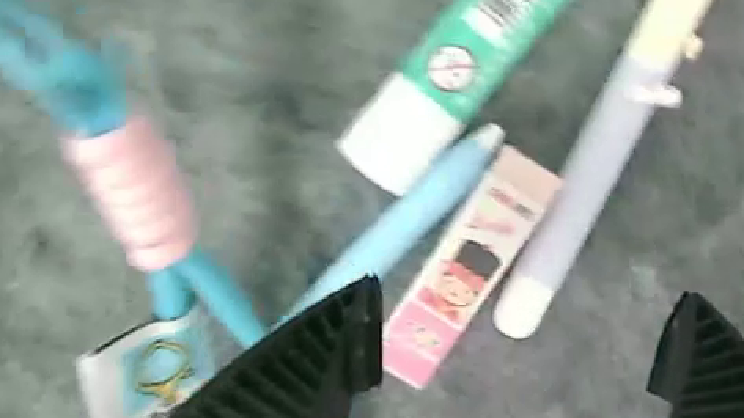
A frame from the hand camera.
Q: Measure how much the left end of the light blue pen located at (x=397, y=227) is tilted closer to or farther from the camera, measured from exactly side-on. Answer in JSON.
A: {"direction": "farther", "degrees": 13}
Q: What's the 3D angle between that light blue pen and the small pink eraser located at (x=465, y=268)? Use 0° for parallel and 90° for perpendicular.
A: 15°
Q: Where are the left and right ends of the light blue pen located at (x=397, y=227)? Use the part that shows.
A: (x=285, y=324) and (x=505, y=134)
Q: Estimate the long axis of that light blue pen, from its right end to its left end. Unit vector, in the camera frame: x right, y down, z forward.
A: x=-0.73, y=0.64, z=0.23
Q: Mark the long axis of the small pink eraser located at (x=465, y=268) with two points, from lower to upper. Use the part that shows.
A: (x=392, y=375) and (x=537, y=164)
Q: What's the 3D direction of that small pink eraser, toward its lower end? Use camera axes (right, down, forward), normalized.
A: x=-0.55, y=0.82, z=0.15
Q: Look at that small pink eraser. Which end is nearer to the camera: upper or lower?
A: The upper end
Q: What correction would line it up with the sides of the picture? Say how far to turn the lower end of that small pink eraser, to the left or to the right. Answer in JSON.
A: {"turn": "right", "degrees": 35}
